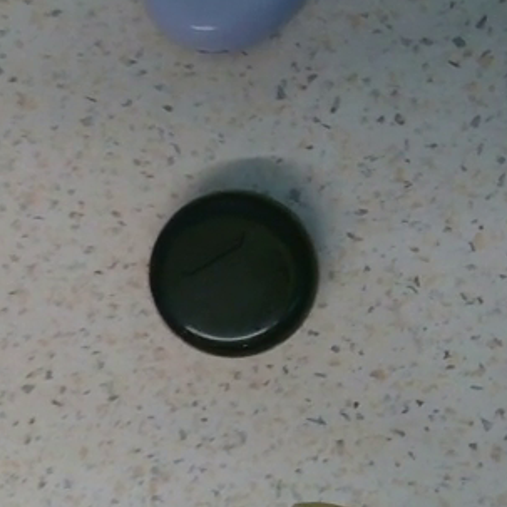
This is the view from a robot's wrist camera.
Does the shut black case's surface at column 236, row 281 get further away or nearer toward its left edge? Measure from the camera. further away
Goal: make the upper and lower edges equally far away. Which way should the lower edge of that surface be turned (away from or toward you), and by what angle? turn it toward me by 3 degrees
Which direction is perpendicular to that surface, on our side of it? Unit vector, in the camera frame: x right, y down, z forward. x=-0.14, y=0.00, z=-0.99
